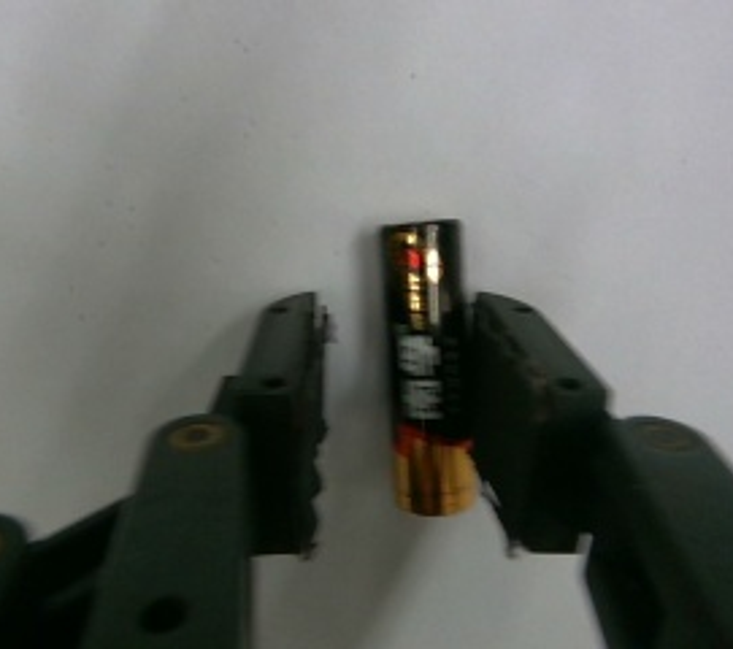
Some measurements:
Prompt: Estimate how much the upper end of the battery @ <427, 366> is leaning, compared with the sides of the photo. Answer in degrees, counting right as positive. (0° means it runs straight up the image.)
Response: -1

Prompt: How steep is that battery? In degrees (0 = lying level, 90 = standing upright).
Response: 4°

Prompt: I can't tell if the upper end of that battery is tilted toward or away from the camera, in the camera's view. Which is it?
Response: toward

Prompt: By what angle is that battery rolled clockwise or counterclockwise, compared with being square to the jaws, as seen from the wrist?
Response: counterclockwise by 2°

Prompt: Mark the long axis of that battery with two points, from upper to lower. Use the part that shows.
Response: <424, 222> and <430, 515>

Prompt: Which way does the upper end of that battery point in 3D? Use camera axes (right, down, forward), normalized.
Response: [-0.03, -1.00, -0.07]

